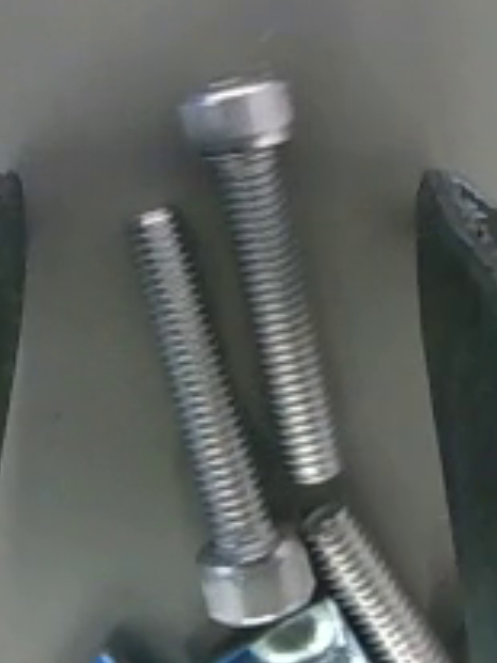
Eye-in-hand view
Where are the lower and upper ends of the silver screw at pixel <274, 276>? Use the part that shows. <319, 484> and <231, 79>
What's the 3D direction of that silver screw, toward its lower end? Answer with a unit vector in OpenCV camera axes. (0.21, 0.95, 0.24)
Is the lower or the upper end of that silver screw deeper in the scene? lower
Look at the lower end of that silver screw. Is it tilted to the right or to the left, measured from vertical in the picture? right
